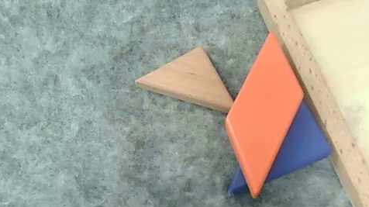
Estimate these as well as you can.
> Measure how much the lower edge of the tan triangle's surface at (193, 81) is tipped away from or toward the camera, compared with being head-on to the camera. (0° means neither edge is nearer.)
22 degrees toward
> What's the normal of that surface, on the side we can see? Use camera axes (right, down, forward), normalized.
[-0.01, -0.32, -0.95]
